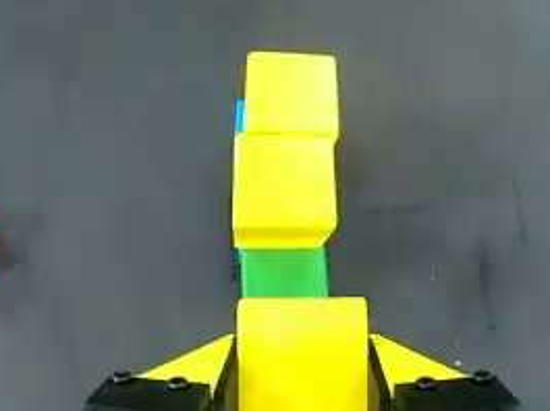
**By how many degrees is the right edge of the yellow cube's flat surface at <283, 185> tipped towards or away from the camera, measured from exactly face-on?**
4° away from the camera

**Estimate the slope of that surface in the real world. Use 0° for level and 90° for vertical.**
0°

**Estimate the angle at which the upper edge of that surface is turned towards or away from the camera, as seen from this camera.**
19° away from the camera

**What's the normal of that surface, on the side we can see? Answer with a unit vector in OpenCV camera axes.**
[0.05, -0.28, -0.96]

